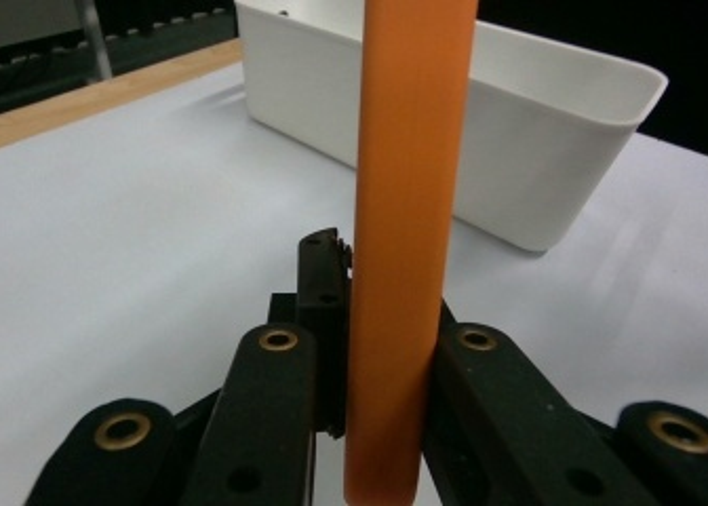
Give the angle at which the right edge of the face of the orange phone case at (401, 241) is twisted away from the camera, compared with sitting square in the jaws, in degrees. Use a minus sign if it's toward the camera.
-3
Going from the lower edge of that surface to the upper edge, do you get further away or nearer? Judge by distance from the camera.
Nearer.
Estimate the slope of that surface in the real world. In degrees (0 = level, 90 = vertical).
66 deg.
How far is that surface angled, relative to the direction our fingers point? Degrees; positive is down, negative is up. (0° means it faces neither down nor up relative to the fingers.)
2
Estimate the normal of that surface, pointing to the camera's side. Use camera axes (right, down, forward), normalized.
(0.04, 0.34, -0.94)
